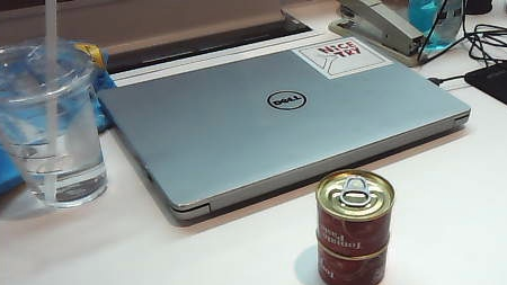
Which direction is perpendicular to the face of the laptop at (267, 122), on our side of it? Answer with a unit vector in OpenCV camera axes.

x=-0.09, y=-0.85, z=-0.52

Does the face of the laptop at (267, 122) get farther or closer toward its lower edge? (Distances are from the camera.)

closer

